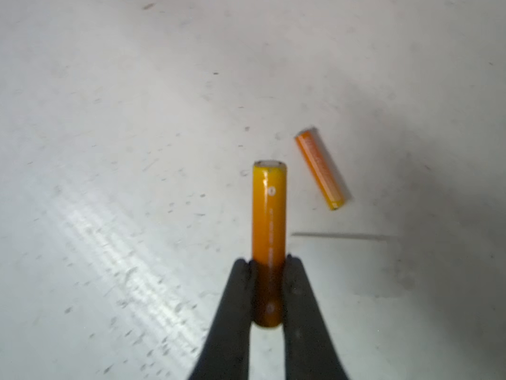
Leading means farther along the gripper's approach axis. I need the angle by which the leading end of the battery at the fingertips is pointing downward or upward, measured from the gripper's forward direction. 58 degrees up
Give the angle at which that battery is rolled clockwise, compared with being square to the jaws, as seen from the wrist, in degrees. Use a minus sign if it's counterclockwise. 2
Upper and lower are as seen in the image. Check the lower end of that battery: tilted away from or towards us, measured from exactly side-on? away
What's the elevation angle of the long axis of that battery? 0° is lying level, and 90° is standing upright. 9 degrees
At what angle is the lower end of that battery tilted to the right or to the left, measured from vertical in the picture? 1 degree left
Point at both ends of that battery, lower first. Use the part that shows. (267,327) and (270,160)
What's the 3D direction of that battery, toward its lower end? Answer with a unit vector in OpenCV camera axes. (-0.02, 0.98, 0.18)
